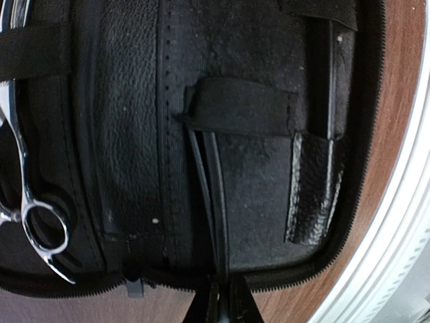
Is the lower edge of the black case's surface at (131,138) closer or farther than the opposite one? Farther
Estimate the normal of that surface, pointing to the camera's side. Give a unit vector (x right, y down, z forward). (0.19, 0.32, -0.93)
